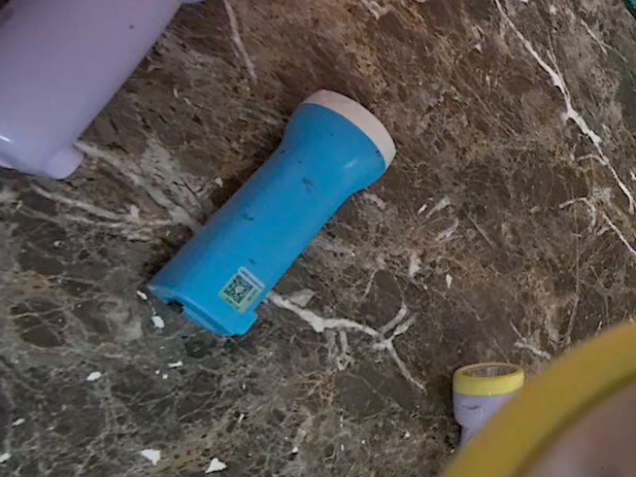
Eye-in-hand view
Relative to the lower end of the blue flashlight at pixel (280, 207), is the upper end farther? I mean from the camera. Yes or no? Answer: yes
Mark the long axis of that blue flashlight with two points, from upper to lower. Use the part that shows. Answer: (366, 109) and (183, 316)
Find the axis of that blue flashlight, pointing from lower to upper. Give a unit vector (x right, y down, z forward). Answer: (0.57, -0.78, 0.27)
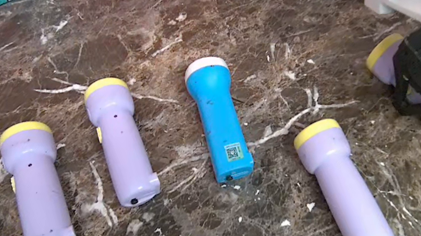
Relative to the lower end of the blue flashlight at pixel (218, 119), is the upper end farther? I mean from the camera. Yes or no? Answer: yes
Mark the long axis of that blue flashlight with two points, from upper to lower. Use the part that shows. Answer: (200, 58) and (236, 179)
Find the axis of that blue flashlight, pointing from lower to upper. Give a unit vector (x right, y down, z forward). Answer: (-0.27, -0.86, 0.43)
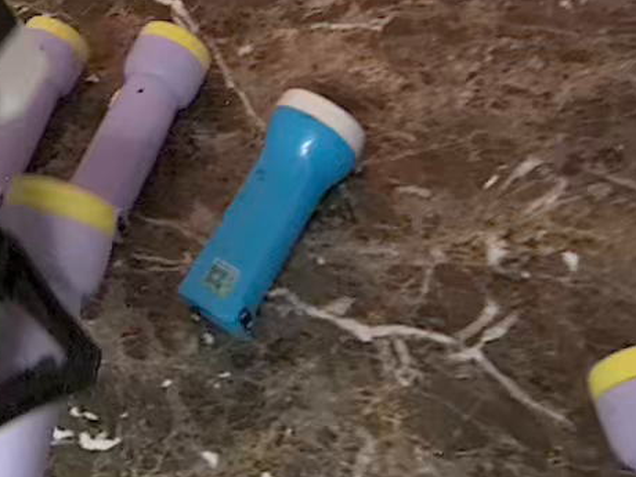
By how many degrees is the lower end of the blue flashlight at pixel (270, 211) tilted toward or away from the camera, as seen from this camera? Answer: 12 deg toward the camera
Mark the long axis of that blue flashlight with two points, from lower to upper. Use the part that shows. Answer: (207, 319) and (334, 103)
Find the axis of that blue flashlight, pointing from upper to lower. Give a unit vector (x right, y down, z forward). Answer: (-0.51, 0.83, -0.21)
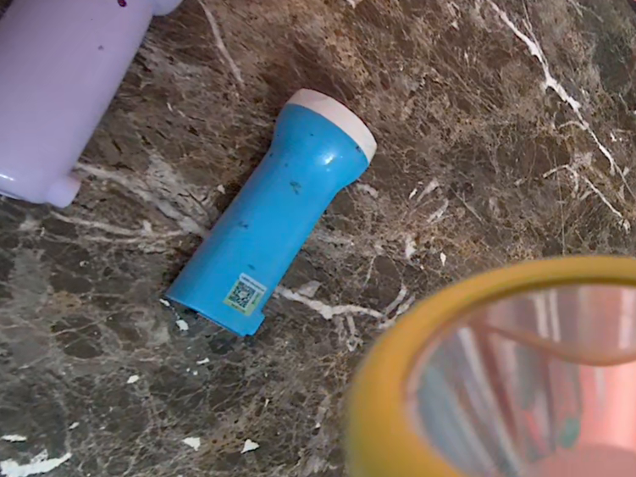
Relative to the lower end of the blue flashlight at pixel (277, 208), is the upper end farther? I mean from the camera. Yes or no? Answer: yes
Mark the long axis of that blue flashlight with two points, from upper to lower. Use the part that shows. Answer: (345, 107) and (203, 316)
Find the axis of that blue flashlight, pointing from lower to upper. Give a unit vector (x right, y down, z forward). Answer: (0.53, -0.84, 0.16)
